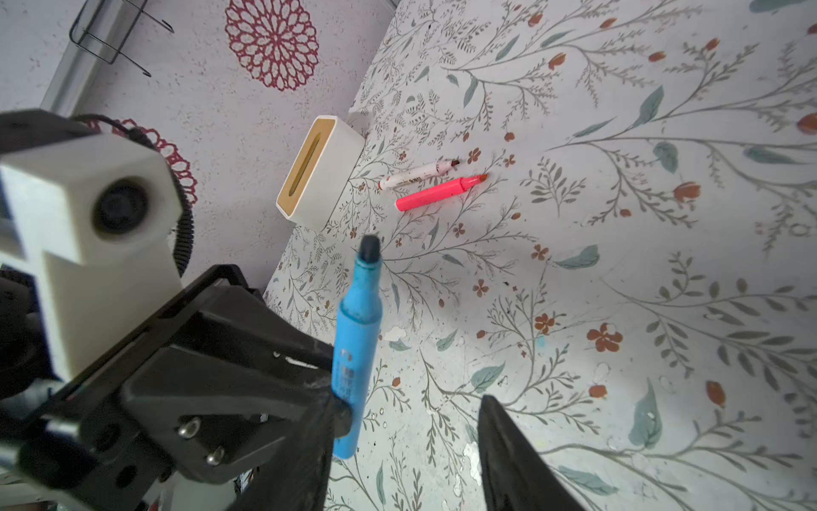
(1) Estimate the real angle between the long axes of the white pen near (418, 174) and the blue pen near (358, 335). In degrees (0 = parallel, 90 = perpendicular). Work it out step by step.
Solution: Ends: right (459, 162); left (378, 185)
Axis, left to right (right, down, forward): x=0.71, y=0.00, z=-0.70
Other ends: upper (367, 234); lower (347, 458)
Other axis, lower to upper: x=0.16, y=-0.84, z=-0.53
Result: 61°
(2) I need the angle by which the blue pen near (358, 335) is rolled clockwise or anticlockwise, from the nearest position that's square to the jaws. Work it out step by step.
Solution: Ends: lower (347, 458); upper (367, 234)
Axis, upper to lower (right, down, forward): x=-0.16, y=0.84, z=0.53
Fingers: x=-0.02, y=-0.47, z=0.88
Result: Clockwise by 9°
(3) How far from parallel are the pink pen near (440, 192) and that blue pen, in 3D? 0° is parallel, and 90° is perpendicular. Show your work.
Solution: Ends: left (396, 206); right (487, 176)
Axis, right to left (right, down, forward): x=-0.72, y=0.10, z=0.68
Other ends: upper (367, 234); lower (347, 458)
Other axis, lower to upper: x=0.16, y=-0.84, z=-0.53
Result: 56°
